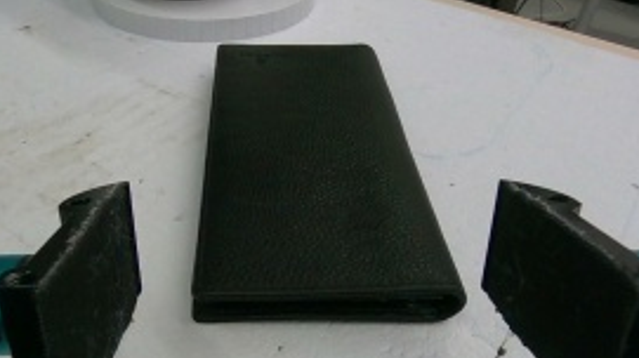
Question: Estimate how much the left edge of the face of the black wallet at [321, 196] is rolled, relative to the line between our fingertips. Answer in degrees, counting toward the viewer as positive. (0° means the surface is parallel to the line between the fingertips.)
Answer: 0

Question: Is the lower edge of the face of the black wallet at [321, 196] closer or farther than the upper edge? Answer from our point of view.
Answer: Closer

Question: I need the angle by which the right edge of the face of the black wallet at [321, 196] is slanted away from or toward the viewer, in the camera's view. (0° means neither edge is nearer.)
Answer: 7° away from the viewer

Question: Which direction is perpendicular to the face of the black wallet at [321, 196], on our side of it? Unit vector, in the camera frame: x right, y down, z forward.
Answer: [0.08, -0.79, -0.61]

